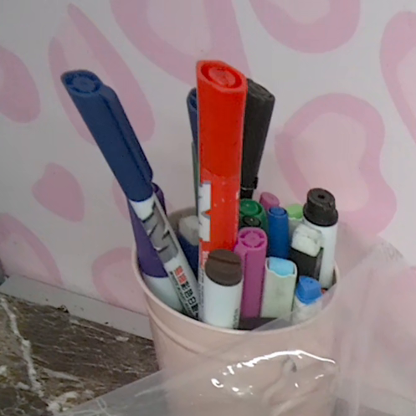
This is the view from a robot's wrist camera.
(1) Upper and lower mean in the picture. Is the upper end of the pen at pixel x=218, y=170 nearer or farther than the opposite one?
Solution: Nearer.
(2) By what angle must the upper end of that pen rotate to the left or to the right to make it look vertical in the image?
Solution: Turn it left by 1°.
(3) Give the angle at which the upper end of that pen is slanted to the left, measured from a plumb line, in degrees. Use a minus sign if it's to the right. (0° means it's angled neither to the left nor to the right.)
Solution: -5
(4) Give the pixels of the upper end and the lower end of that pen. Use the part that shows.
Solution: x=220, y=61 and x=217, y=267
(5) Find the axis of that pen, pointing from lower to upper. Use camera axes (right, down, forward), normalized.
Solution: [0.08, -0.81, -0.58]
